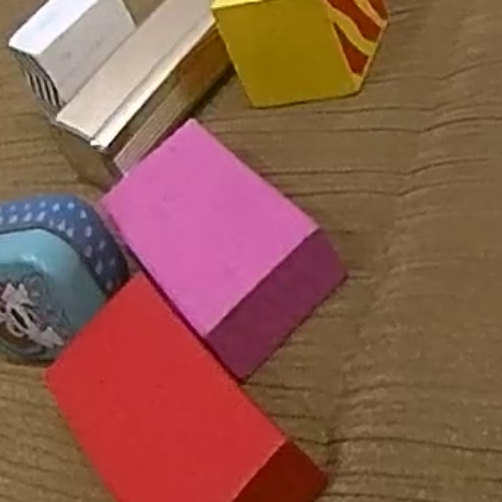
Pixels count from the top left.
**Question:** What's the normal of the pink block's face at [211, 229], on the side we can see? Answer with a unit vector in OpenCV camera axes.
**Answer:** [-0.45, -0.63, -0.63]

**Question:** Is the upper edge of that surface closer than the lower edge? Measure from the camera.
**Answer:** no

